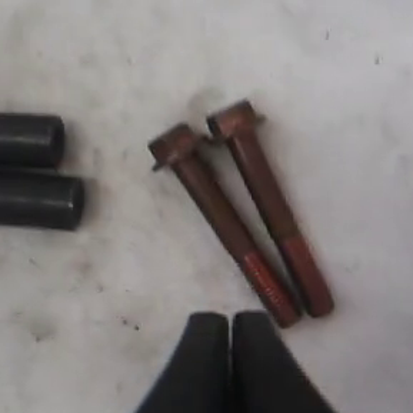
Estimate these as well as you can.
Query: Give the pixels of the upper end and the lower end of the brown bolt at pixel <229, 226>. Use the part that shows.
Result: <166, 131> and <293, 323>
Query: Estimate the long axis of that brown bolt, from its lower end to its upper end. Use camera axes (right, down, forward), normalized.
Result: (-0.55, -0.83, -0.05)
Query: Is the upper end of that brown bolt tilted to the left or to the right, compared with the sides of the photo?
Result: left
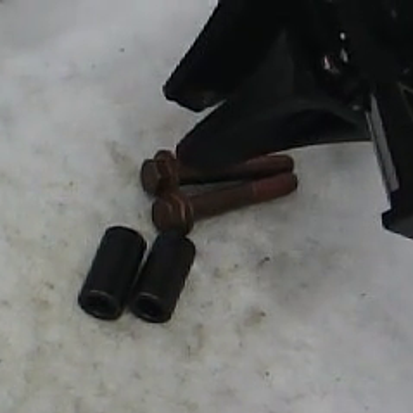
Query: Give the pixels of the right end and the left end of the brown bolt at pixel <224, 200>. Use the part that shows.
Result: <298, 181> and <152, 217>
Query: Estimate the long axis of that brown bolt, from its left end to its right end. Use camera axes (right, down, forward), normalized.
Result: (0.77, -0.18, 0.61)
